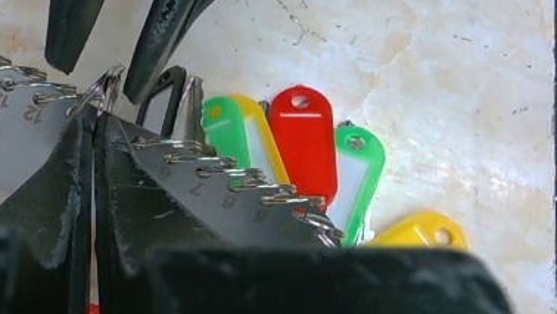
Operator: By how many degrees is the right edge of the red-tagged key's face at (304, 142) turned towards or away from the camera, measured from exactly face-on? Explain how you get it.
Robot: Normal (right, down, forward): x=0.12, y=-0.32, z=-0.94
Result: 9 degrees away.
